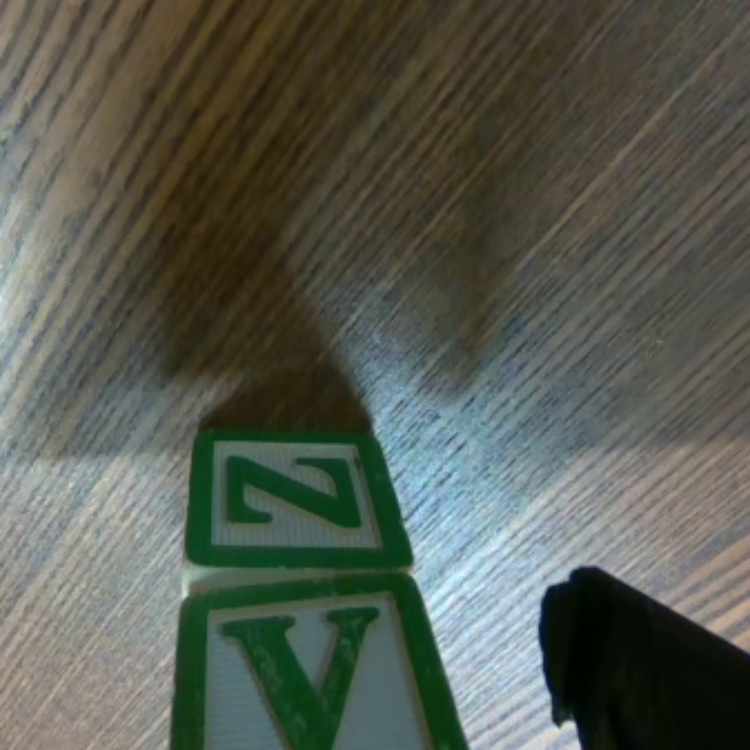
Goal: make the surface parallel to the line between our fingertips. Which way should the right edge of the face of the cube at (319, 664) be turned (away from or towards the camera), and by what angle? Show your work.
Normal (right, down, forward): (-0.04, -0.84, -0.55)
Line between the fingertips: (0.98, 0.01, 0.17)
Result: Turn it away from the camera by 8°
